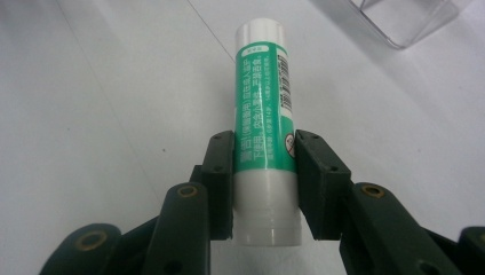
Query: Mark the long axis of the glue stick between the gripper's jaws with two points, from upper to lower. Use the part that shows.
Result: x=261, y=18 and x=266, y=245
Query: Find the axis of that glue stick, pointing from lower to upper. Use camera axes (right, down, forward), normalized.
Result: [0.00, -0.97, 0.23]
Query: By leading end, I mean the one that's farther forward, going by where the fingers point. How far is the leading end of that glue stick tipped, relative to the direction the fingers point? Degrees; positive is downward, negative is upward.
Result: -59
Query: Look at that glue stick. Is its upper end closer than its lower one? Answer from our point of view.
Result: nope
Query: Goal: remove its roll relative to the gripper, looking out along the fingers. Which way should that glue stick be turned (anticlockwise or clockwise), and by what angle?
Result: 0 degrees
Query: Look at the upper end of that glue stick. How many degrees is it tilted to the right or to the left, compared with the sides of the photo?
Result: to the left by 1 degree
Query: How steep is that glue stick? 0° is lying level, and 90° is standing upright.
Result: 3 degrees
